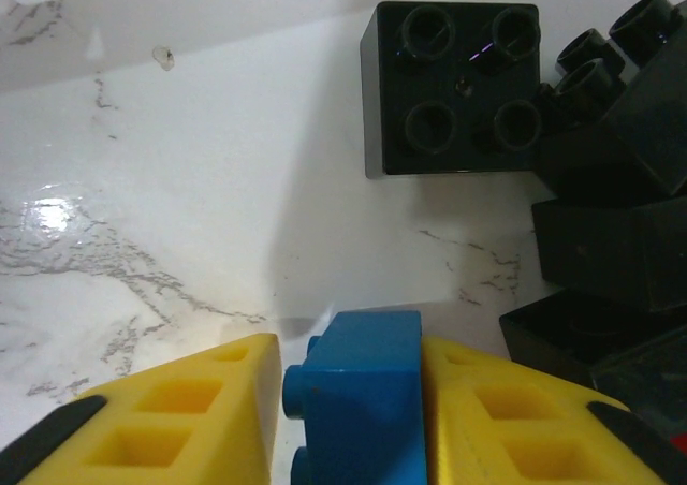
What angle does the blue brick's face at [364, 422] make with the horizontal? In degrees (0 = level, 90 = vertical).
14 degrees

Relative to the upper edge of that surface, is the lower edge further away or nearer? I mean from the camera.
further away

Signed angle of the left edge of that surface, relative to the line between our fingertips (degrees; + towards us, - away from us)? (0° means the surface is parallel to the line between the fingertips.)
-4

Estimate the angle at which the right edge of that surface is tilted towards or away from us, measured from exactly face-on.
towards us by 3 degrees

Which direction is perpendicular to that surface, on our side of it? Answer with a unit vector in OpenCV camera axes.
(-0.09, 0.22, -0.97)

